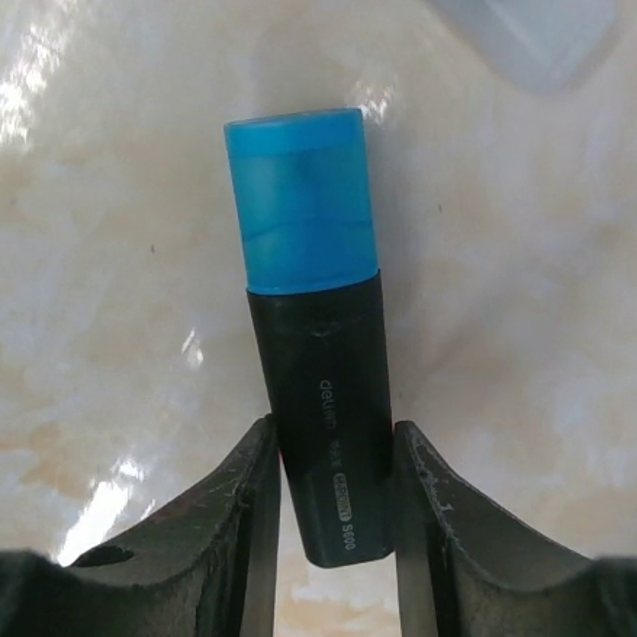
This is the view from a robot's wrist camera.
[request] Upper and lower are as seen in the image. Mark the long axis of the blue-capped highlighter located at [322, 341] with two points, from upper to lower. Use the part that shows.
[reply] [295, 113] and [348, 564]
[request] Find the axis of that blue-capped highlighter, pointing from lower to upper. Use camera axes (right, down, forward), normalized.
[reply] x=-0.11, y=-0.94, z=-0.32
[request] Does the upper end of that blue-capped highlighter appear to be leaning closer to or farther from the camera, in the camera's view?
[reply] Closer.
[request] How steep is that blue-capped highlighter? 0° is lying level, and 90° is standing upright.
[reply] 4 deg.
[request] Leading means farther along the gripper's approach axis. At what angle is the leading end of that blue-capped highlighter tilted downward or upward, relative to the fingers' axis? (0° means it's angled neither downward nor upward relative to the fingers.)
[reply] 63 deg up.
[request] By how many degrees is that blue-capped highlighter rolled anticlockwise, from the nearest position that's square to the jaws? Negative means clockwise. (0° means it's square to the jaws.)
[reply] 6
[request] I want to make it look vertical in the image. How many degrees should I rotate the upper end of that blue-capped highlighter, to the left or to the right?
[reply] Turn it 7 deg right.
